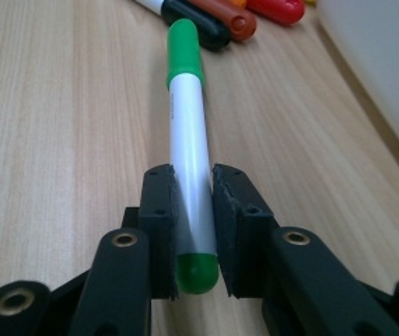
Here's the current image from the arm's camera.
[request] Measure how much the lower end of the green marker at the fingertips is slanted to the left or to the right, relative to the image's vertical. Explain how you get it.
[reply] Ends: lower (199,293); upper (179,20)
Result: 4 deg to the right
